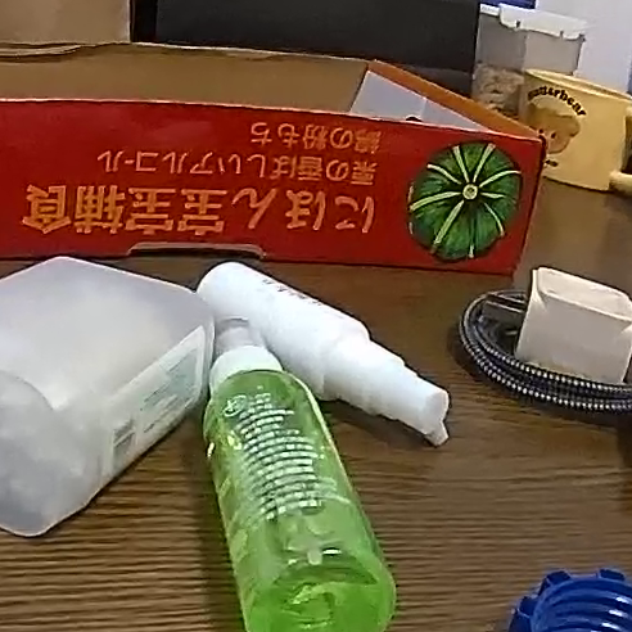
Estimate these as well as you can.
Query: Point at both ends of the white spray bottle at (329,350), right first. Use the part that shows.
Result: (450,434) and (206,270)
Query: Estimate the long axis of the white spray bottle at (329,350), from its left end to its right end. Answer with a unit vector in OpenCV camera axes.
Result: [0.73, 0.47, -0.49]
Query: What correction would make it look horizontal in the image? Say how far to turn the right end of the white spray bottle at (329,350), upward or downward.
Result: Turn it up by 34 degrees.
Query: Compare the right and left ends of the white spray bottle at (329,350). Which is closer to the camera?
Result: Right.
